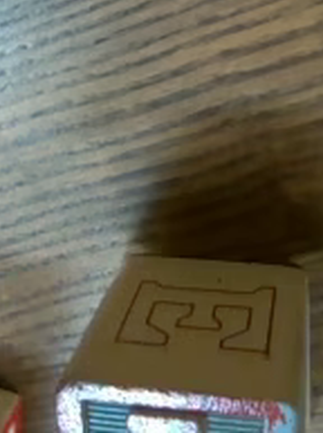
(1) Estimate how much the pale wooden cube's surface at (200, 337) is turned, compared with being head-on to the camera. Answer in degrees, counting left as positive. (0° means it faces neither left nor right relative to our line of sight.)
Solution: 3
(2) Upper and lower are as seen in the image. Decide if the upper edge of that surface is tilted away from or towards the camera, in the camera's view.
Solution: Away from the camera
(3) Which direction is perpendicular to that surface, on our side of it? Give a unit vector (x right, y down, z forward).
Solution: (-0.05, -0.87, -0.49)
